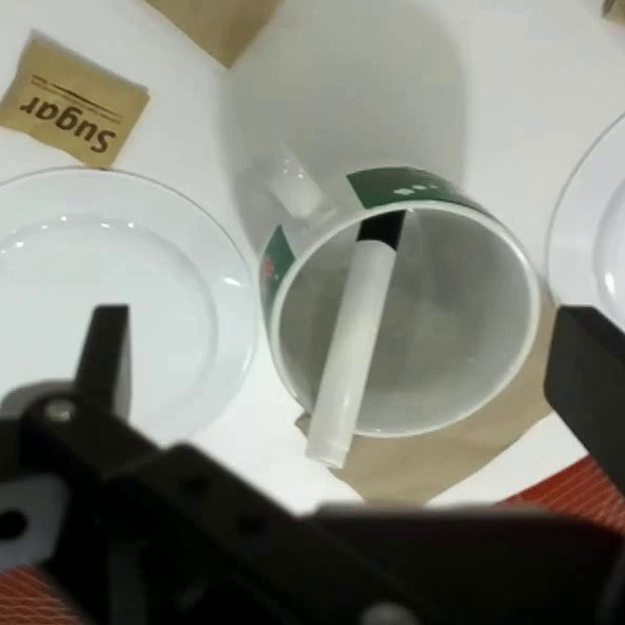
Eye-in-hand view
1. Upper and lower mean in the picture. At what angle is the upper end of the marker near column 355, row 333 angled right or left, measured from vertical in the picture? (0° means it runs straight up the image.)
Right by 14 deg.
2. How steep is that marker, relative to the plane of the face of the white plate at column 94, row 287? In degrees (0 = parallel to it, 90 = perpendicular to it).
40 deg.
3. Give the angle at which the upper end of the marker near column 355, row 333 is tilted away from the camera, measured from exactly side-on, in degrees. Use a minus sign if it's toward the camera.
16
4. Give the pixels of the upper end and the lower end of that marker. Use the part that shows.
column 387, row 205 and column 322, row 465
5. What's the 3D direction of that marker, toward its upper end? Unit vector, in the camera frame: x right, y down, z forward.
(0.26, -0.93, 0.28)
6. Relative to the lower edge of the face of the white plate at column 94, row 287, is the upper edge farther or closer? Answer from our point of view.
Closer.
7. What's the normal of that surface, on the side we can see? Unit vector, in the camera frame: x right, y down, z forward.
(0.19, 0.50, -0.85)
